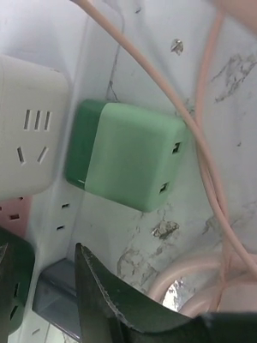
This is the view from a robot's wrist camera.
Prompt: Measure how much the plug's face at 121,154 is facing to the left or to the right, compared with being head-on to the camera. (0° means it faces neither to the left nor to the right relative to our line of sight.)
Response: 22 degrees left

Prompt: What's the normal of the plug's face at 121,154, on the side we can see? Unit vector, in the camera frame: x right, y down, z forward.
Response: [-0.36, 0.08, -0.93]

